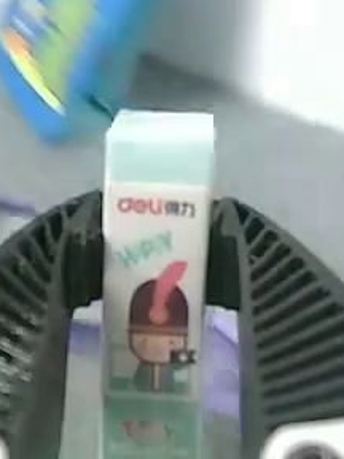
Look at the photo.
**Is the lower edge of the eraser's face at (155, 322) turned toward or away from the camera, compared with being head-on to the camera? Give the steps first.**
Normal (right, down, forward): (-0.02, 0.37, -0.93)
Result: away

